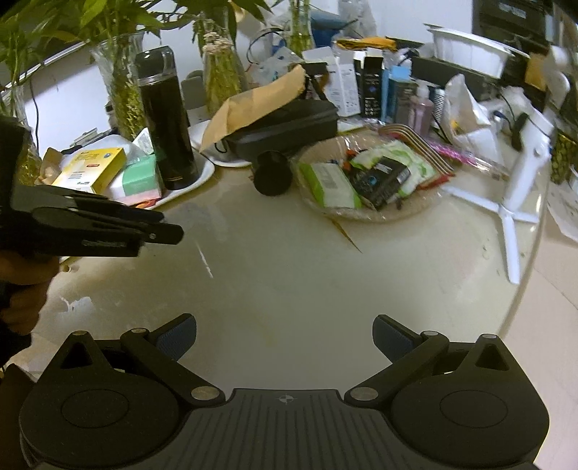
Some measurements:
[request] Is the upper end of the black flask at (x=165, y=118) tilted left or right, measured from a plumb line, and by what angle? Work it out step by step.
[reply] Ends: upper (x=155, y=48); lower (x=181, y=189)
Axis, lower to upper (right, down, forward): x=0.01, y=-0.75, z=-0.66
Up: x=-0.05, y=-0.72, z=-0.69
Result: 4° right
